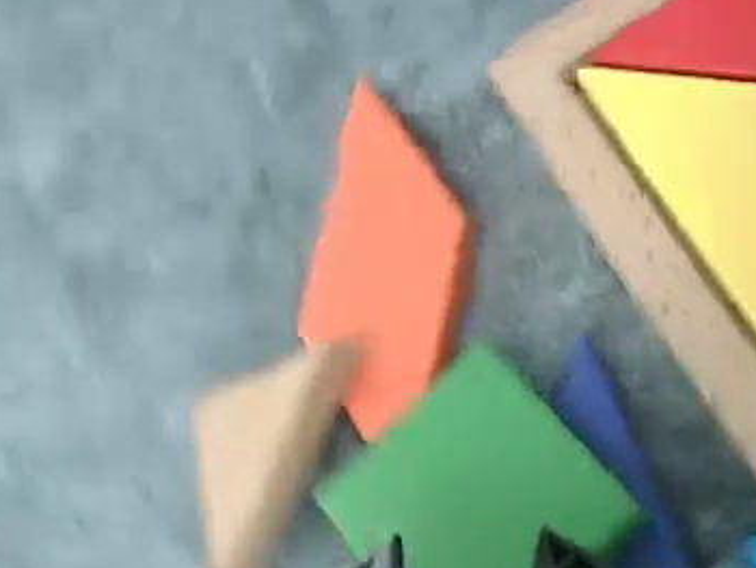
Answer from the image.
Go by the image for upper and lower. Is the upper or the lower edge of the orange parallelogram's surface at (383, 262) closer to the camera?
lower
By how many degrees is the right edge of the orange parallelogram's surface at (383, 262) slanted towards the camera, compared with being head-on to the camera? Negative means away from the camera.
23
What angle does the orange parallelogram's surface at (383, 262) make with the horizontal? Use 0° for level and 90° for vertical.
3 degrees
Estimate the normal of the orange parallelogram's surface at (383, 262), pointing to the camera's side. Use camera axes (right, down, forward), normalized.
x=-0.39, y=-0.27, z=-0.88
